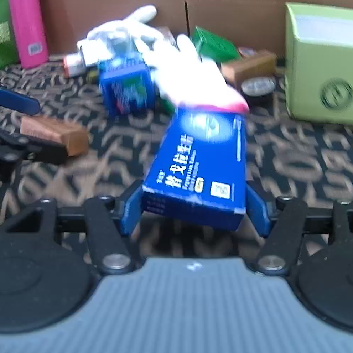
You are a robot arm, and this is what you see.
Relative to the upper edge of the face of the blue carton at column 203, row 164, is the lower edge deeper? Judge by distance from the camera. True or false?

false

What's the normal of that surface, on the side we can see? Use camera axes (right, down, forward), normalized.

[0.08, -0.67, -0.74]

